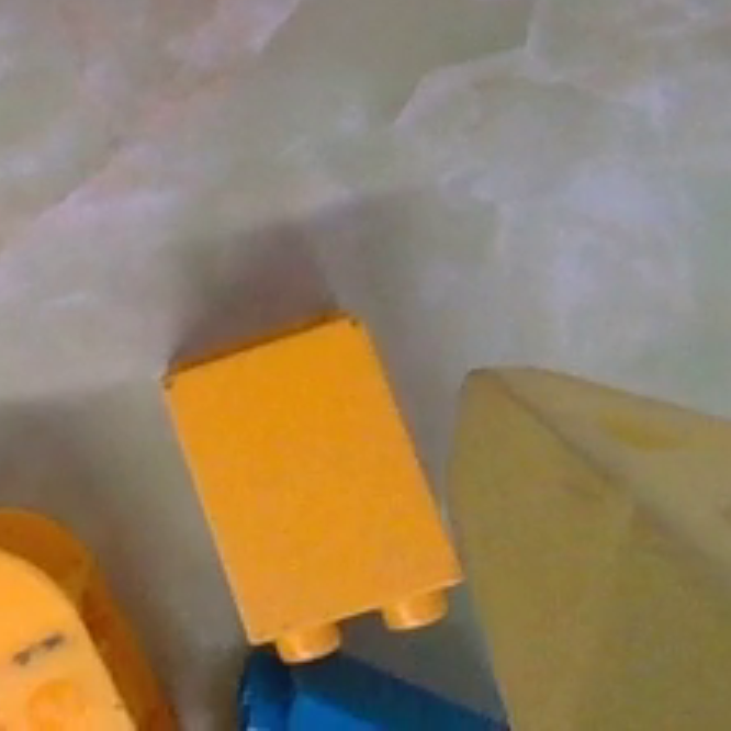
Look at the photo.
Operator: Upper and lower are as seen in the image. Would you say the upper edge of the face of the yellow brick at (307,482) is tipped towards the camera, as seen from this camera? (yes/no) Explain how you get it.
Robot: Normal (right, down, forward): x=0.09, y=0.08, z=-0.99
Result: yes
